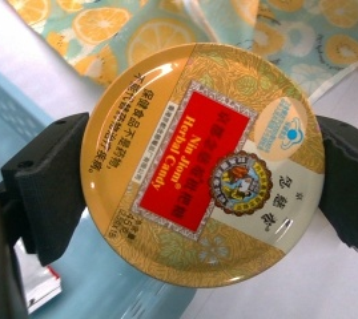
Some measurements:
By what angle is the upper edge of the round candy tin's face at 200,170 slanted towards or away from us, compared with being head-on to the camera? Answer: 2° towards.
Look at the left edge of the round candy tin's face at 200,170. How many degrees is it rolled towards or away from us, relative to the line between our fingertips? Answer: 1° towards.
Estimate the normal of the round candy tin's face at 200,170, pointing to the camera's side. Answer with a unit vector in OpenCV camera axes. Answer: x=0.02, y=-0.01, z=-1.00
